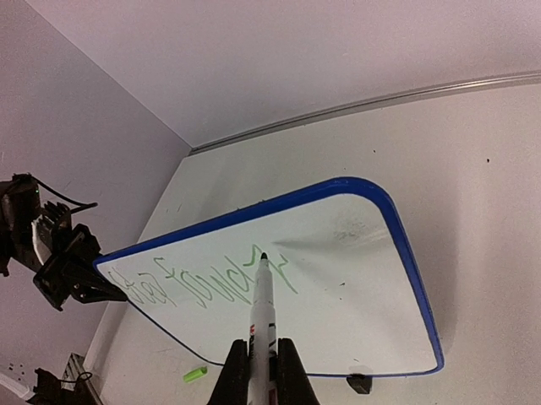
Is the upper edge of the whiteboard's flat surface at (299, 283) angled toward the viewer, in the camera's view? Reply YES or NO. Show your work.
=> Normal (right, down, forward): [-0.31, 0.62, -0.72]
Result: YES
